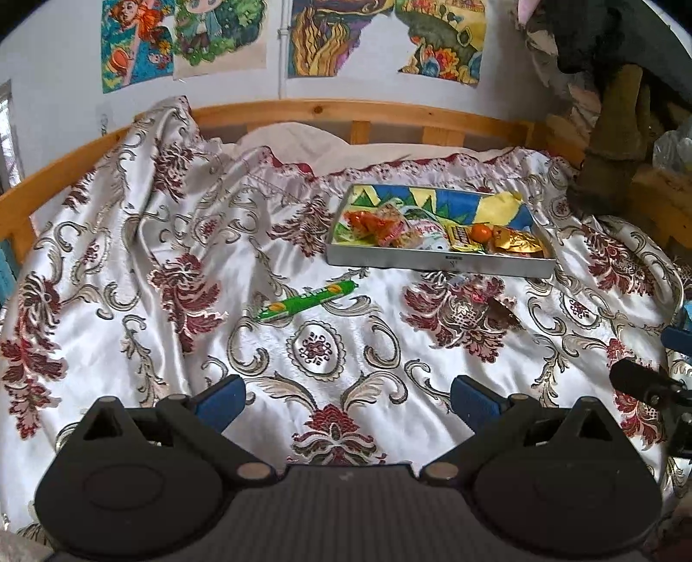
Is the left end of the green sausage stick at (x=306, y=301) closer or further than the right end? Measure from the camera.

Closer

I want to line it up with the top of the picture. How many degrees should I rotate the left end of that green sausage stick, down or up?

Turn it 19° up

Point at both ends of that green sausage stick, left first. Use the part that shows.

(x=255, y=318) and (x=356, y=283)

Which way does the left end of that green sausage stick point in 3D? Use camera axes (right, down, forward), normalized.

[-0.80, 0.26, -0.55]

